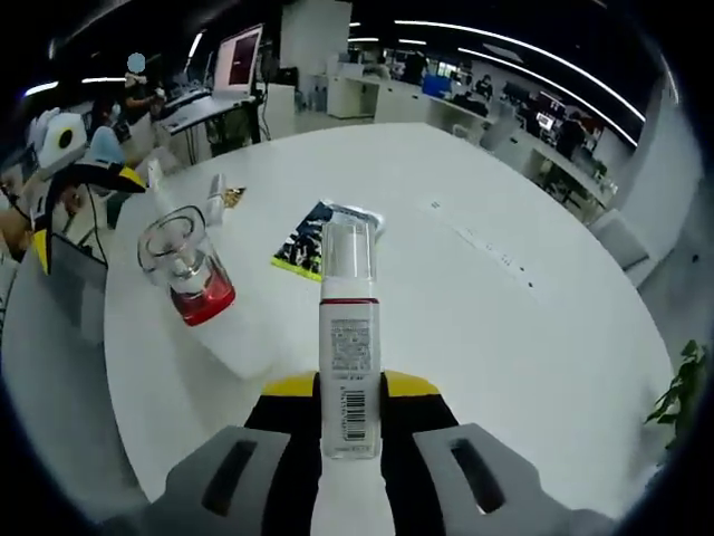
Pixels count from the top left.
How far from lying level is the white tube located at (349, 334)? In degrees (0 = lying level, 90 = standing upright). 22°
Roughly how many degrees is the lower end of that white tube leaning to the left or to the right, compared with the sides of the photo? 1° right
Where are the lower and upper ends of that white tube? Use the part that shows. (352, 460) and (347, 205)
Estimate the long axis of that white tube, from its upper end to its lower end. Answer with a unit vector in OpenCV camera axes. x=0.03, y=0.95, z=-0.30
